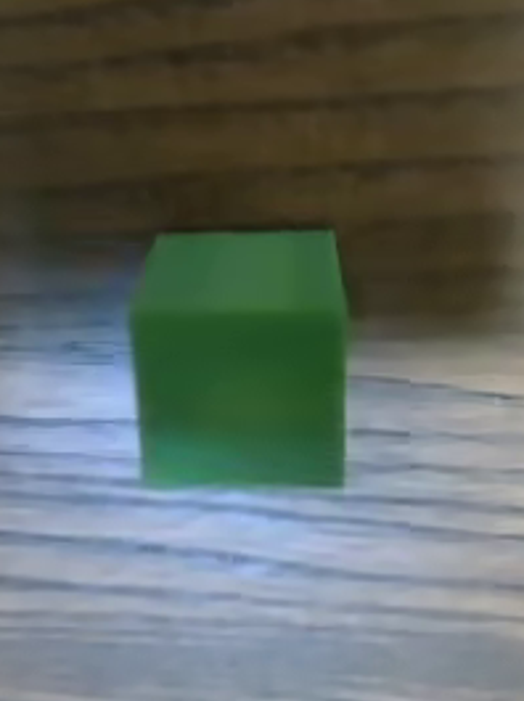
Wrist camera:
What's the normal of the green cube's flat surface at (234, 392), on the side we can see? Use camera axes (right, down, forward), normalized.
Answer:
x=0.00, y=0.37, z=-0.93
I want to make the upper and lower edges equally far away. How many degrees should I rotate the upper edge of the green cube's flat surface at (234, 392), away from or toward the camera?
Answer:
Turn it 24° away from the camera.
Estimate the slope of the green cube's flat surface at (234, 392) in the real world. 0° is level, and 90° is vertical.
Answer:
2°.
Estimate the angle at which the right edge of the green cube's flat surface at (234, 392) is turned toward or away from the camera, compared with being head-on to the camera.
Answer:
2° toward.
